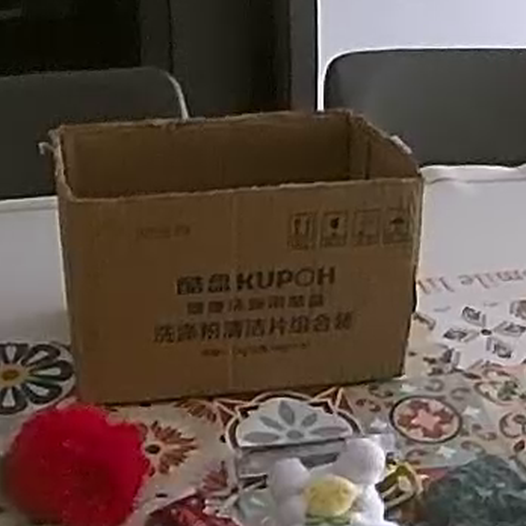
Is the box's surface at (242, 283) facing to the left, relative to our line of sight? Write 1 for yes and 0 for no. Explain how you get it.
Normal (right, down, forward): (0.22, 0.46, -0.86)
Result: 0

